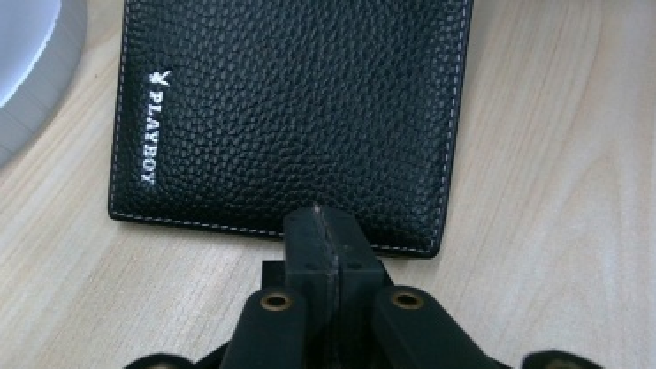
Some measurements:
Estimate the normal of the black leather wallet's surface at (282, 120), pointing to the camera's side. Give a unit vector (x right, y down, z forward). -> [0.04, -0.10, -0.99]
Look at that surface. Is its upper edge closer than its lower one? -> no
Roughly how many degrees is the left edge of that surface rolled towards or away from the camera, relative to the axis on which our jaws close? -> away by 4°
